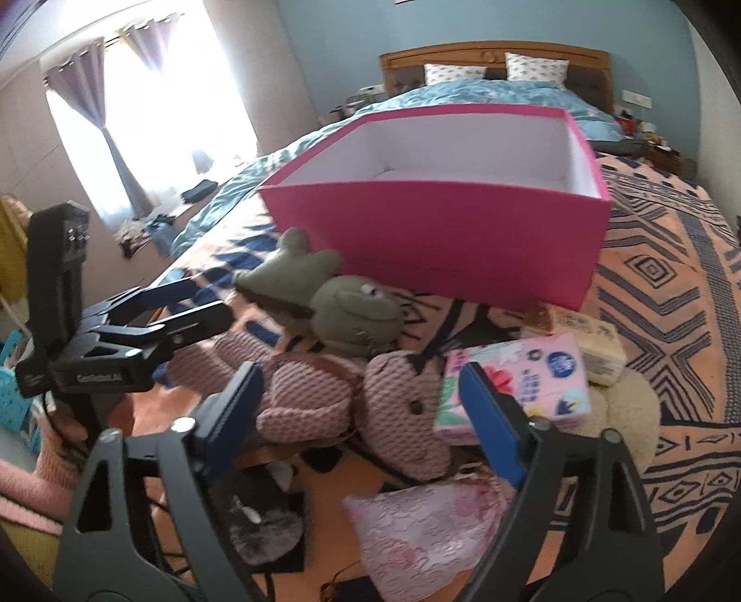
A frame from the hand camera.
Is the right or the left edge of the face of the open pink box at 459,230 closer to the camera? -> right
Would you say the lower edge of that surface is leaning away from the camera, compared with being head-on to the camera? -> yes
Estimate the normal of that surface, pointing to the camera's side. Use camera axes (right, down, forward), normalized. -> [-0.47, 0.73, -0.50]
